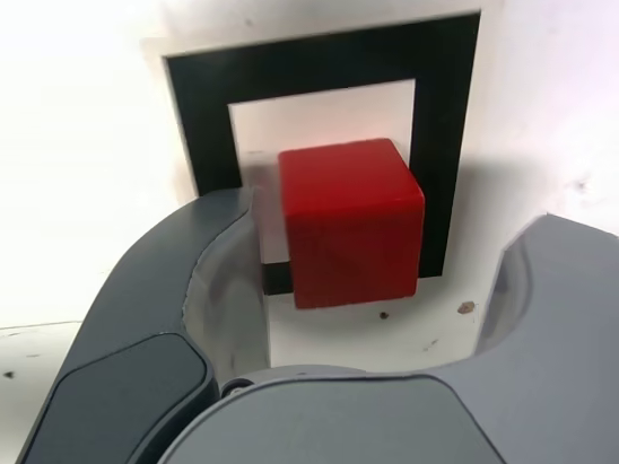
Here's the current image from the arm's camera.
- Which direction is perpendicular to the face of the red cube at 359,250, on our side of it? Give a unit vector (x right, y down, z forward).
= x=0.12, y=0.54, z=-0.83
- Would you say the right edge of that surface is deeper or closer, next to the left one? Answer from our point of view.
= Deeper.
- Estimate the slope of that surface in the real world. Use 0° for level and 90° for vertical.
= 3°.
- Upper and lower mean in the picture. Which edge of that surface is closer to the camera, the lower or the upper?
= Upper.
